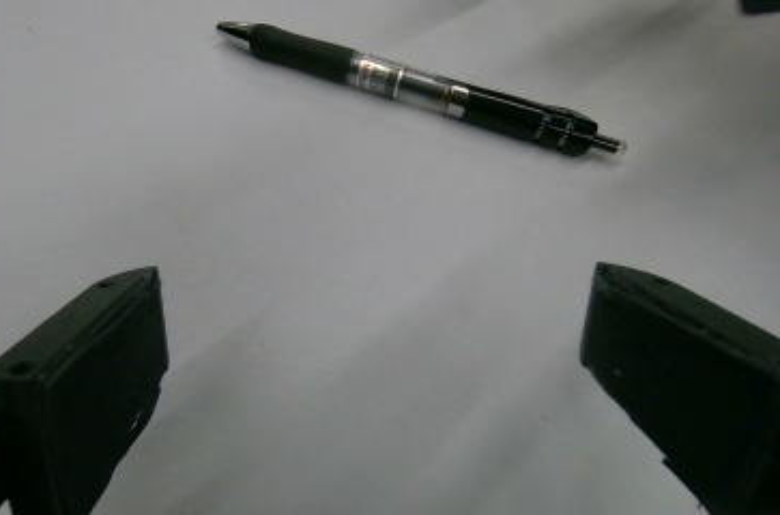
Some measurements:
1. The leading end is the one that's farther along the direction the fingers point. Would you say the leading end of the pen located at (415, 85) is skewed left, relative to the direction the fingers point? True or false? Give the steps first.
Ends: left (217, 27); right (625, 148)
Axis, right to left (right, down, forward): x=-0.94, y=-0.34, z=0.03
Fingers: x=-0.13, y=-0.30, z=0.94
Result: True.
